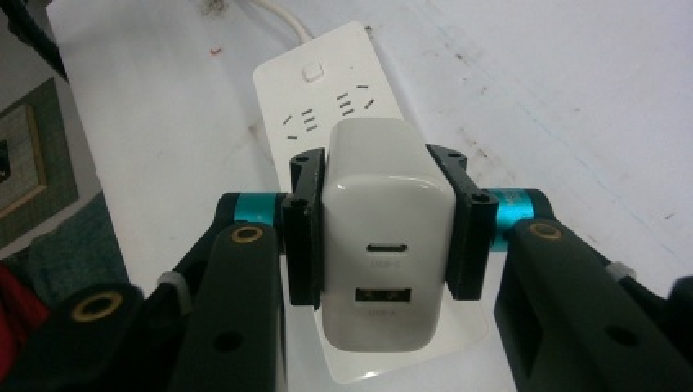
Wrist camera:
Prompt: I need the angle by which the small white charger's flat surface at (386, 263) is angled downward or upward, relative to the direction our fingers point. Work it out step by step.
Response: Normal (right, down, forward): (-0.02, 0.35, -0.93)
Fingers: (-0.01, -0.31, 0.95)
Result: 3 degrees down

